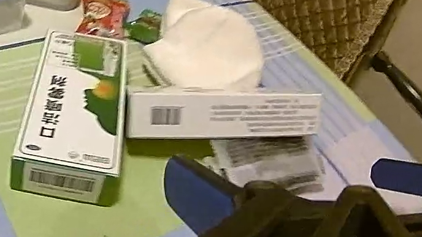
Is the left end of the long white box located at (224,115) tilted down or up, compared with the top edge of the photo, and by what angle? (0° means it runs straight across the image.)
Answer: Up by 1°
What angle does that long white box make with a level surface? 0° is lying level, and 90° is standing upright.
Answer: 7°
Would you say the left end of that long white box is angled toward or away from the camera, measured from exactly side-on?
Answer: Toward the camera
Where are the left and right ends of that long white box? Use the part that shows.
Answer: (126,113) and (320,116)
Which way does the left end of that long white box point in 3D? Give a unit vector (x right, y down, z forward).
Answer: [-0.96, -0.03, -0.29]
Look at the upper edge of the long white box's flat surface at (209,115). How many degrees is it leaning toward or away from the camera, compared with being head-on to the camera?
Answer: Toward the camera by 1°
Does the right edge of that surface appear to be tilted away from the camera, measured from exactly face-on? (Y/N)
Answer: Y
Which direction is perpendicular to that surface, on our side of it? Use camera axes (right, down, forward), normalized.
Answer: [0.30, 0.02, -0.95]
